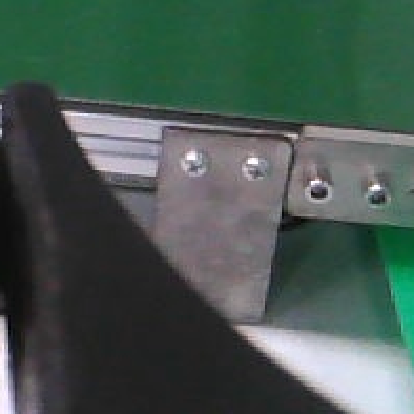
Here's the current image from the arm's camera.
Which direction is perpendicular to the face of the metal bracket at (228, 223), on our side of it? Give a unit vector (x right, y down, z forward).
(0.04, 0.70, -0.72)
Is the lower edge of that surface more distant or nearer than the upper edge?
More distant
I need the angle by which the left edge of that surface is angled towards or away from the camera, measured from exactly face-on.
4 deg towards
